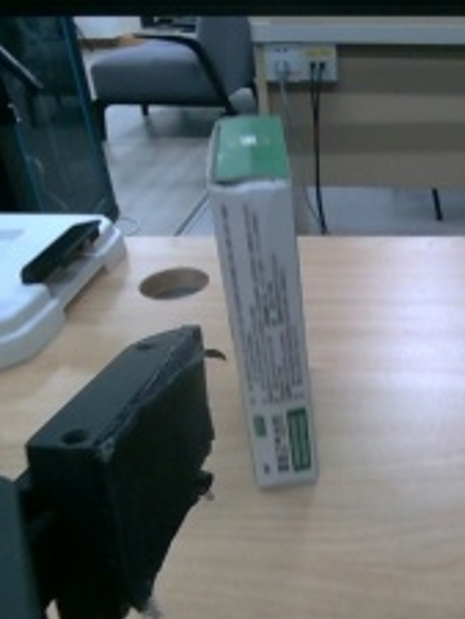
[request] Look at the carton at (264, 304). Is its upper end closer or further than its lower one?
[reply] Closer.
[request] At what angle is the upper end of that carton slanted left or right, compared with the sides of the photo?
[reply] Left by 8°.
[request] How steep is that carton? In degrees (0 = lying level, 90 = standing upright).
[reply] 88°.
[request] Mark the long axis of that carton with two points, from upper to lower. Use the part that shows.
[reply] (239, 116) and (288, 486)
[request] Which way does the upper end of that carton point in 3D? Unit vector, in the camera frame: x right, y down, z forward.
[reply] x=-0.14, y=-0.87, z=-0.48
